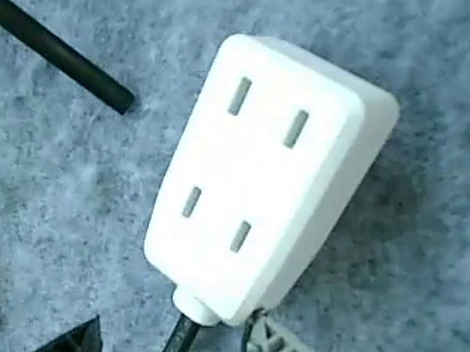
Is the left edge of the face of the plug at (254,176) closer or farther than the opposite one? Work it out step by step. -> Normal (right, down, forward): [-0.44, 0.10, -0.89]
Result: farther
